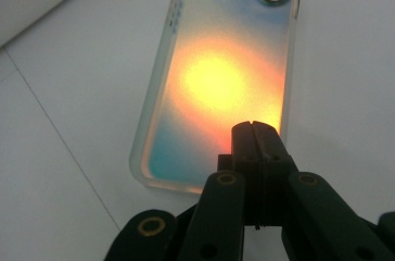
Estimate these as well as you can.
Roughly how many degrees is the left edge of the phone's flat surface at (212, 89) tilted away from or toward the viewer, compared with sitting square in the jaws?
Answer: 8° away.
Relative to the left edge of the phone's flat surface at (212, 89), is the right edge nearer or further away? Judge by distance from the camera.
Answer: Nearer.
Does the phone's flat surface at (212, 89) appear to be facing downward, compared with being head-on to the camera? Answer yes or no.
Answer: No.
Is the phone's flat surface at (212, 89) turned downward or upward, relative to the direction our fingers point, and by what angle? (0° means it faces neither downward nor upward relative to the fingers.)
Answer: 32° up.
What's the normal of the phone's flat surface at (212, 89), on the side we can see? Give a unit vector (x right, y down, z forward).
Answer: x=-0.26, y=-0.26, z=-0.93
